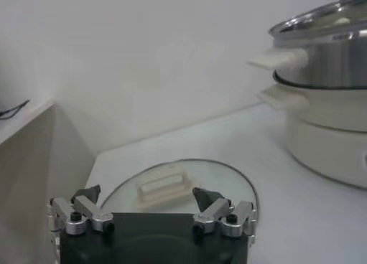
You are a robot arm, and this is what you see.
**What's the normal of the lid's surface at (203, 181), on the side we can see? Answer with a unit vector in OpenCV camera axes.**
x=-0.24, y=-0.88, z=-0.42

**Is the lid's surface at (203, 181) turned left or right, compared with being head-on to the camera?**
Left.

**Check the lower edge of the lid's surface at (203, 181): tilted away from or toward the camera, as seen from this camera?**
Toward the camera.

